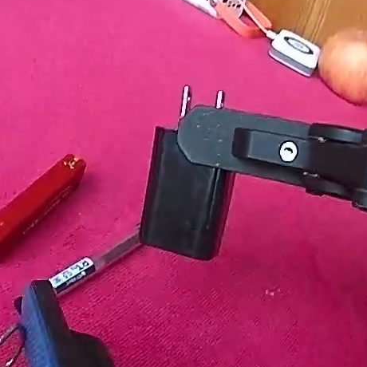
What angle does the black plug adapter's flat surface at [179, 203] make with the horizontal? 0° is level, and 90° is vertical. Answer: 69 deg
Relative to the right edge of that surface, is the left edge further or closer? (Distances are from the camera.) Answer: further
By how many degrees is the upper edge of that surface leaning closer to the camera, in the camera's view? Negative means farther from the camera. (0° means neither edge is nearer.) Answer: 5
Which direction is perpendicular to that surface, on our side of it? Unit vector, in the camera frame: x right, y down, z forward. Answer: x=-0.33, y=0.05, z=-0.94
